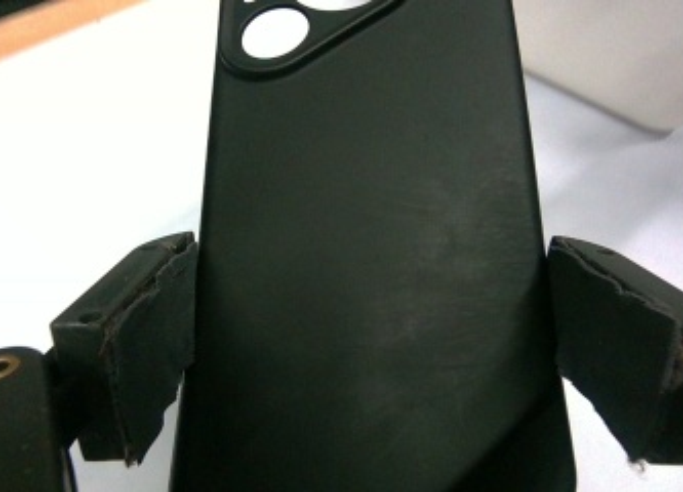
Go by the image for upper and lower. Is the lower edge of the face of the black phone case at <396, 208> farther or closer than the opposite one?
Closer.

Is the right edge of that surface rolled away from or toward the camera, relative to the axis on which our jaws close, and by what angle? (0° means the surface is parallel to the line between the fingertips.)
3 deg away.

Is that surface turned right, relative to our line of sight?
Yes.

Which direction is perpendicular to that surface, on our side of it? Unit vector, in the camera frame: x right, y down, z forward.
(0.09, -0.31, -0.95)

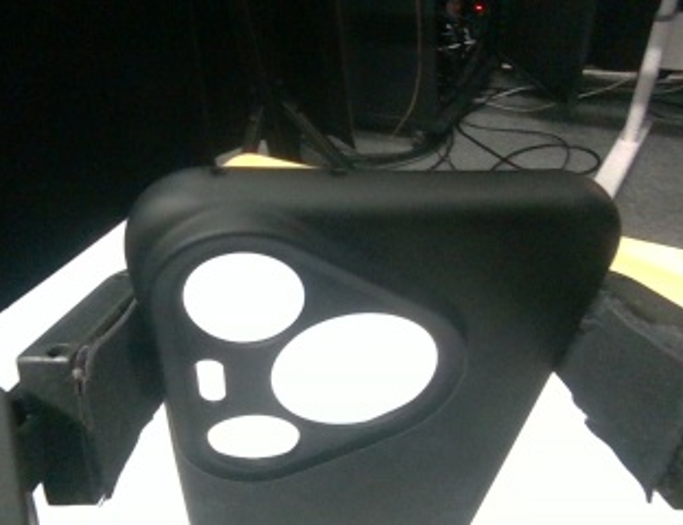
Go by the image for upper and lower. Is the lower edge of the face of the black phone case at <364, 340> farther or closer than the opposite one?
Farther.

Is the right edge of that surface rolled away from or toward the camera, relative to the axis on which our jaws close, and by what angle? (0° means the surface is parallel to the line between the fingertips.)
5 deg away.

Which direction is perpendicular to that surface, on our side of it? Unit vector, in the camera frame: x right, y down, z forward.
(0.14, 0.49, -0.86)

